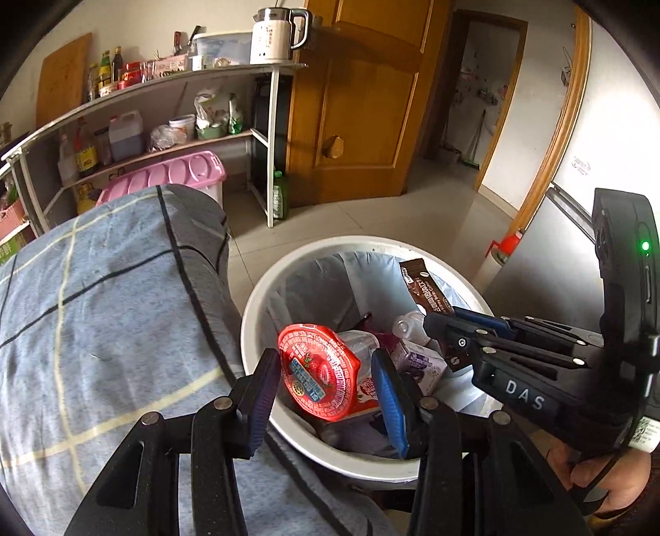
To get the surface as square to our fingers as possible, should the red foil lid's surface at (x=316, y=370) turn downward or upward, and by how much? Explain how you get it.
Normal (right, down, forward): (-0.52, -0.08, -0.85)
Fingers: (-0.02, -0.19, 0.98)
Result: turn it down by 16°
